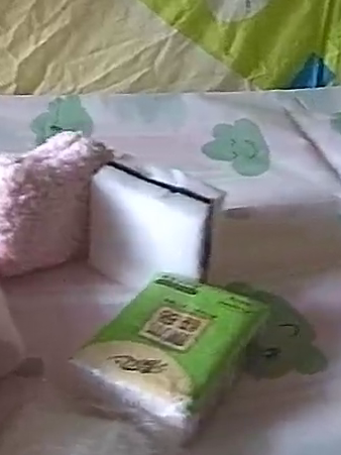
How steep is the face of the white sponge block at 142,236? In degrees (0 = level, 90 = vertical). 88°.
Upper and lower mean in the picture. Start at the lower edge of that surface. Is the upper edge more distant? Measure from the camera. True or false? False.
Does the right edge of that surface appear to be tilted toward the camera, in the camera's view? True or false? True.
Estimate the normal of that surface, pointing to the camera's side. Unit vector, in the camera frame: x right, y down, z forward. (-0.47, 0.49, -0.74)
